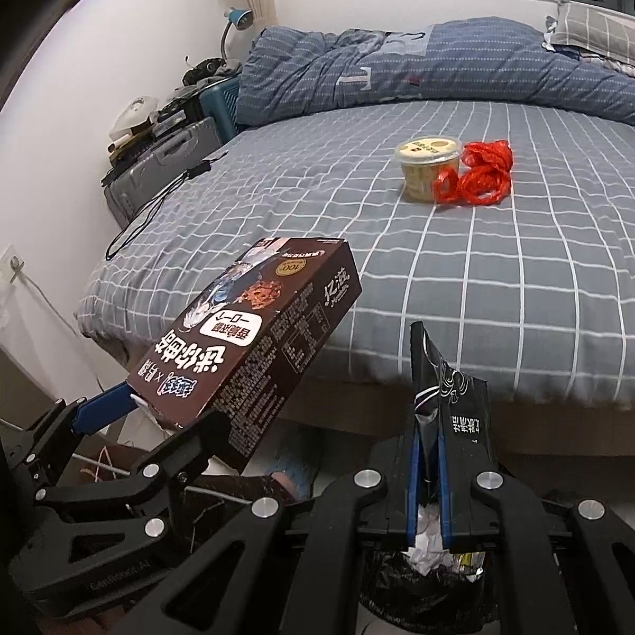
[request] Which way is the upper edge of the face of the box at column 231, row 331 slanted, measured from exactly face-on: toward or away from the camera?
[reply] away from the camera
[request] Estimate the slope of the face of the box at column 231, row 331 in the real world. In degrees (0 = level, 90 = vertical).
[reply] 6°
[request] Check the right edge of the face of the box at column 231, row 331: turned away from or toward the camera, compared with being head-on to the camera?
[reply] toward the camera
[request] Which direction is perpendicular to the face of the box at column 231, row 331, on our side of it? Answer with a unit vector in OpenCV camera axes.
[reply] (-0.32, -0.74, -0.60)
